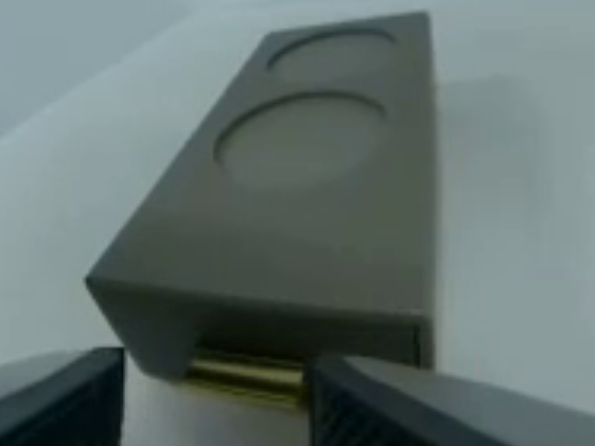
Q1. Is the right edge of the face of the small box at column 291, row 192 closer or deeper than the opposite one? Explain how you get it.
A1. Normal (right, down, forward): (-0.19, -0.74, -0.65)
Result: Closer

